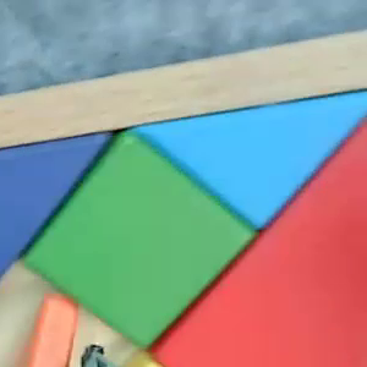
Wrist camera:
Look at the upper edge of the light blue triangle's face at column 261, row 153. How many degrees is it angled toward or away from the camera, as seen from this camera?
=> 7° toward
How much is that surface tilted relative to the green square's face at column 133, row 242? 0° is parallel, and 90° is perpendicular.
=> 1°
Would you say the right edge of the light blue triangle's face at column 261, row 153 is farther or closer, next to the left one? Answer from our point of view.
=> Farther
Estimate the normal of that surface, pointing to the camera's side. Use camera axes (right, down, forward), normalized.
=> [0.30, 0.14, -0.94]
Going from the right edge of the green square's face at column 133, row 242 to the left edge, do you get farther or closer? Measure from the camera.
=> Closer
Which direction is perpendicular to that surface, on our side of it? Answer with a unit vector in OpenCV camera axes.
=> [0.30, 0.16, -0.94]
